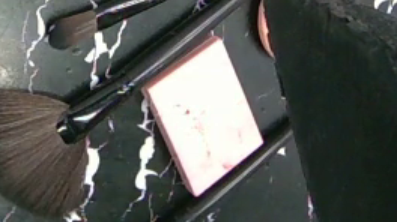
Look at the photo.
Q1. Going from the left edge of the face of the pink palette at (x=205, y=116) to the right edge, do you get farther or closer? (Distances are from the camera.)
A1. Farther

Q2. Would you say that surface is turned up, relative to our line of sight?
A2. No

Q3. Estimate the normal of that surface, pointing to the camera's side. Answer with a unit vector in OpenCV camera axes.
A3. [0.54, 0.33, -0.77]

